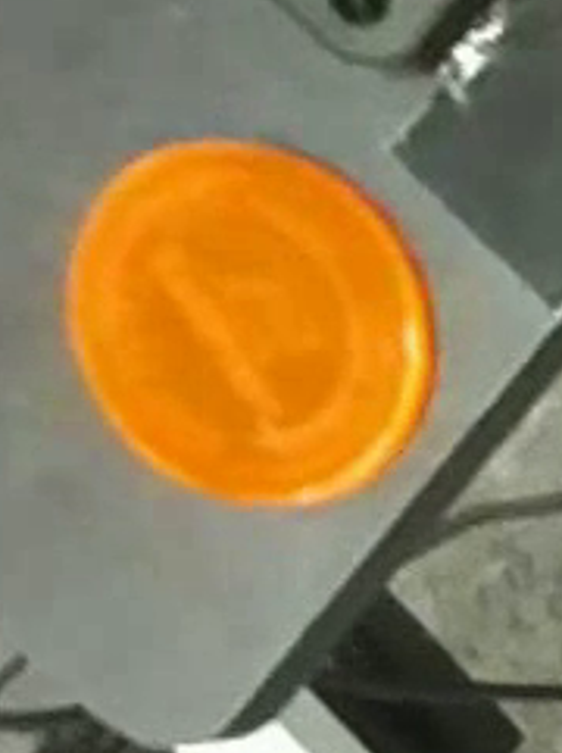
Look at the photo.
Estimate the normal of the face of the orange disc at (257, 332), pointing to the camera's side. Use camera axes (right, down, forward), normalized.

(-0.57, -0.02, -0.82)

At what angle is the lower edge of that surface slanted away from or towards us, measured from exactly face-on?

Towards us by 3 degrees

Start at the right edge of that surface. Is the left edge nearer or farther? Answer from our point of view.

Farther

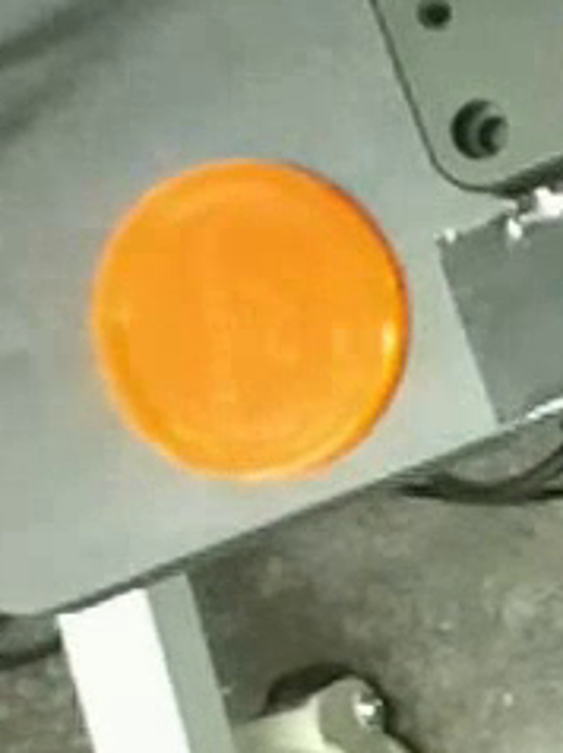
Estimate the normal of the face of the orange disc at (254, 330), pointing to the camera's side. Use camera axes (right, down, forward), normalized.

(-0.49, -0.06, -0.87)

